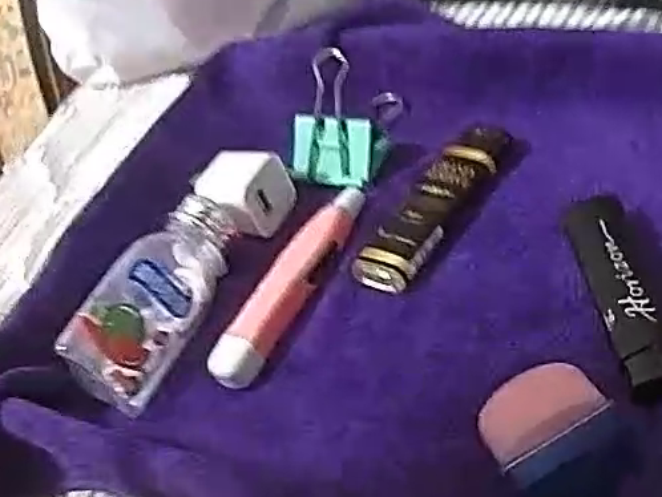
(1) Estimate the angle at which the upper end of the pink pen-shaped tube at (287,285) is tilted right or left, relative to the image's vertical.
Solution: 34 degrees right
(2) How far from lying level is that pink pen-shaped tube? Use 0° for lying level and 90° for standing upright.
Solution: 1 degree
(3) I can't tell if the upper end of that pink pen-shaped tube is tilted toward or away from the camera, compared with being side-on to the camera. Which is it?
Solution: away
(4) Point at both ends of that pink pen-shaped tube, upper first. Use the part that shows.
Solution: (356,188) and (222,385)
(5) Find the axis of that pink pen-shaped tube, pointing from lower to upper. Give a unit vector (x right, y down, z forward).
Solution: [0.53, -0.72, 0.44]
